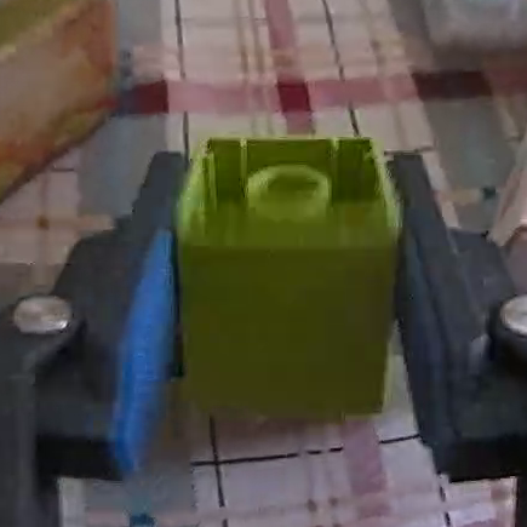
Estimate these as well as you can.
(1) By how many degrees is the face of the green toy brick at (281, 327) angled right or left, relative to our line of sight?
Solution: 3 degrees left
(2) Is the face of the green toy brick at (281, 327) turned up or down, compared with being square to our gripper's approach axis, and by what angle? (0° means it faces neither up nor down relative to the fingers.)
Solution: 1 degree down
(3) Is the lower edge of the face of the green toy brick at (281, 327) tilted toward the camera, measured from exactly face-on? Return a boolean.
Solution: False
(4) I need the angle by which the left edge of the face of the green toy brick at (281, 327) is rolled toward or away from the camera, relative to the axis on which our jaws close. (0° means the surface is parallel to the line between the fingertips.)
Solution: 3 degrees away
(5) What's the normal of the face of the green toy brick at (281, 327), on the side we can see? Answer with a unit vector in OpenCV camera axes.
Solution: (-0.06, 0.61, -0.79)
